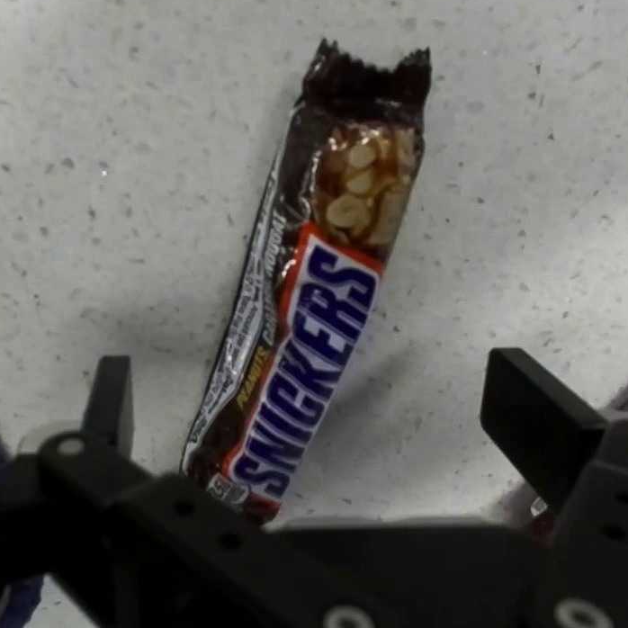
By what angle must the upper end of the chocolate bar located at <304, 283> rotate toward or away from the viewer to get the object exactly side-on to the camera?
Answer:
turn it 22° away from the viewer
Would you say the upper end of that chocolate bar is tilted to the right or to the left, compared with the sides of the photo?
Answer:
right
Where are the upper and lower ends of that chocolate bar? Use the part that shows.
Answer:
<392, 41> and <221, 507>
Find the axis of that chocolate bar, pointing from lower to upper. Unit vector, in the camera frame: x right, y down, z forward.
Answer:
(0.33, -0.87, -0.37)
